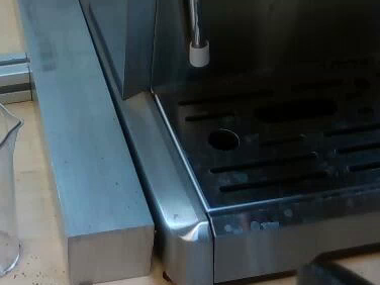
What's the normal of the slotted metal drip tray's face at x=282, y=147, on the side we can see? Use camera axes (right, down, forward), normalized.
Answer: (0.12, -0.72, -0.69)
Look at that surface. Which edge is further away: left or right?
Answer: The right edge
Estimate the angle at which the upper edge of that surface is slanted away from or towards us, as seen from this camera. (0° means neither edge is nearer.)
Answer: 47° away from us
